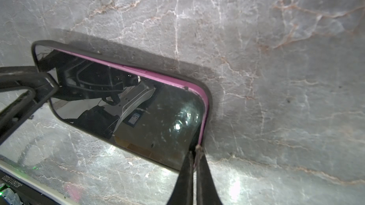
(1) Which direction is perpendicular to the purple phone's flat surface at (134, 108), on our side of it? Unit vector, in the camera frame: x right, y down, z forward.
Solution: (-0.33, 0.40, -0.85)
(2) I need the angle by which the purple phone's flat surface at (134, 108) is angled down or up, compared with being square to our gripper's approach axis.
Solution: up by 10°
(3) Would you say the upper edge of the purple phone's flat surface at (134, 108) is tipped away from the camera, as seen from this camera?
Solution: no
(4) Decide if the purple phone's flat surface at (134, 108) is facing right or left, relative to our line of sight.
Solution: left
